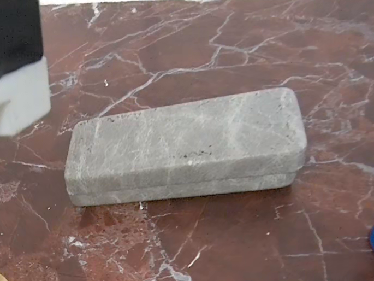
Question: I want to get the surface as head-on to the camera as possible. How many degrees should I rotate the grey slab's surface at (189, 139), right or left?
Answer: turn it 5 degrees right

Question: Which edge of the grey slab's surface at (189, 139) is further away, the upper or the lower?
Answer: upper

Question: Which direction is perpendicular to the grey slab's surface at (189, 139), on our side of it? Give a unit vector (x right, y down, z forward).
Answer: x=-0.06, y=-0.78, z=-0.63

